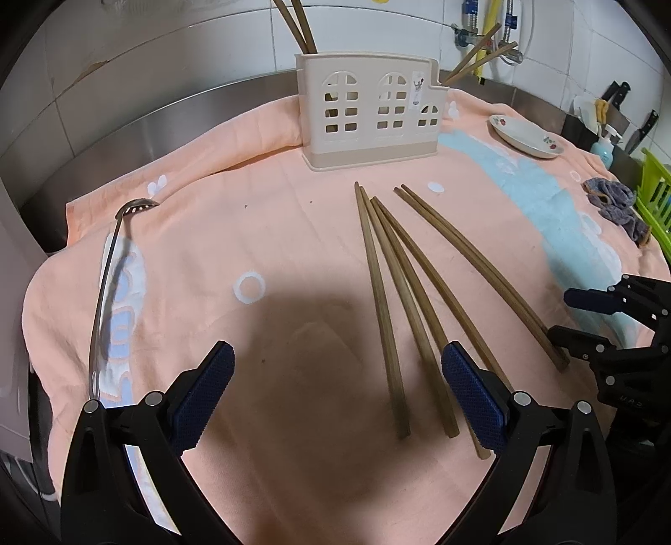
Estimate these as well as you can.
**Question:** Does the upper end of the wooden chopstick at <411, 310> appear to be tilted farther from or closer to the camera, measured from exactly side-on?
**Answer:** farther

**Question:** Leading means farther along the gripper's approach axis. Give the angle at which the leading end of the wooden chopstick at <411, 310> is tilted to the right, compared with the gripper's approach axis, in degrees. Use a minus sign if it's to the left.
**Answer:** -12

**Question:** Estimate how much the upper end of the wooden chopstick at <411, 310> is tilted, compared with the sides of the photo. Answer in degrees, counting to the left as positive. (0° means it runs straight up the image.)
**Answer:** 20

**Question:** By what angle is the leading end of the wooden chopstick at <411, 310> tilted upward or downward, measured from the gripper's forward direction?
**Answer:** up by 36 degrees

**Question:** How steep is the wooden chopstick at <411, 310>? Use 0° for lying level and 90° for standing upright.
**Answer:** 0 degrees

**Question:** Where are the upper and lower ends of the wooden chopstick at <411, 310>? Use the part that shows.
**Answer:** <359, 186> and <452, 437>

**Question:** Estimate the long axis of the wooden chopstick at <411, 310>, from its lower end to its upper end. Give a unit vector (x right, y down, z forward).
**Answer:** x=-0.17, y=-0.77, z=0.61

